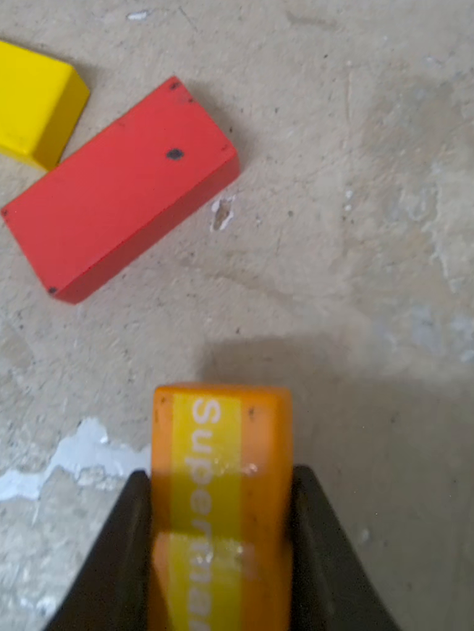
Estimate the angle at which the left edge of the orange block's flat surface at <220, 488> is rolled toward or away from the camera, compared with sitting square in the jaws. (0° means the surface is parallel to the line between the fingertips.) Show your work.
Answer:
Normal (right, down, forward): x=-0.16, y=0.04, z=-0.99
Line between the fingertips: x=1.00, y=-0.01, z=0.07
Result: away from the camera by 13 degrees
